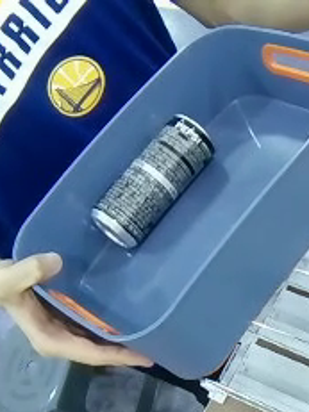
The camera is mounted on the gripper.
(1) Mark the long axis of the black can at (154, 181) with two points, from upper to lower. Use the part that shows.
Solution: (200, 125) and (110, 239)
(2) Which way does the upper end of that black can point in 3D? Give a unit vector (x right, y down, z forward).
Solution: (0.60, -0.79, 0.12)
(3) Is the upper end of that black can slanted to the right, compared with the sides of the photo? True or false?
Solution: true
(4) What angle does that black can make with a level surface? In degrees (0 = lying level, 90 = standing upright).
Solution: 4 deg
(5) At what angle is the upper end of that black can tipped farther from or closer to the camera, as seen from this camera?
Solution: 8 deg farther
